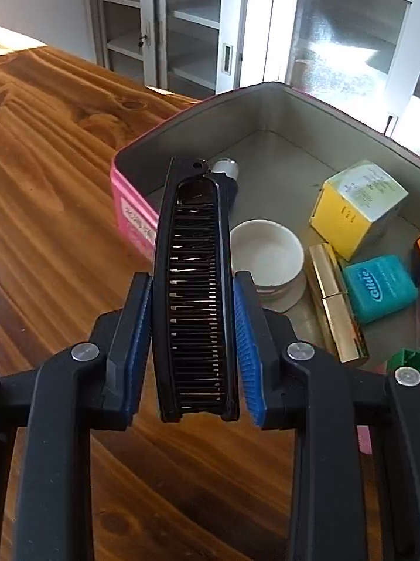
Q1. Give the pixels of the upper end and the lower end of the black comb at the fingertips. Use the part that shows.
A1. column 196, row 157 and column 192, row 422

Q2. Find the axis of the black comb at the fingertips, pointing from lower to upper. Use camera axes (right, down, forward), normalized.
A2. (-0.01, -0.91, 0.42)

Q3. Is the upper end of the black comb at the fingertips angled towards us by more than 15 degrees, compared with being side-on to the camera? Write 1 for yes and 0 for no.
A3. 0

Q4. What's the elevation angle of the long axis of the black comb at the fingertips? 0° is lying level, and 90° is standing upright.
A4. 5 degrees

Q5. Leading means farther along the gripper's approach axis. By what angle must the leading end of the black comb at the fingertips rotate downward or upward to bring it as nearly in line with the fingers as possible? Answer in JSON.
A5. {"turn": "down", "degrees": 35}

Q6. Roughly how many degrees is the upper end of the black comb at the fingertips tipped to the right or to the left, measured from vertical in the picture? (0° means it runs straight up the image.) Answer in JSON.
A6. {"direction": "right", "degrees": 1}

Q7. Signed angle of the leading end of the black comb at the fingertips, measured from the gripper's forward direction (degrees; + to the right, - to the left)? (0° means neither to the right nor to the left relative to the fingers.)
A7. 2

